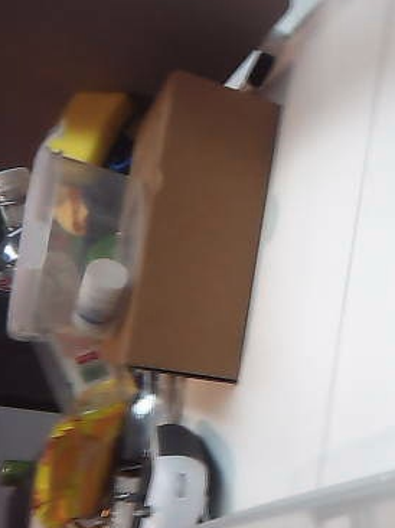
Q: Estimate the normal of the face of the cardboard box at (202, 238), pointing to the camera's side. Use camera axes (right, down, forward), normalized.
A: (0.25, -0.11, -0.96)
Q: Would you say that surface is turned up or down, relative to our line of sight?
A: up
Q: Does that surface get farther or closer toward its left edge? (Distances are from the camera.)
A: closer
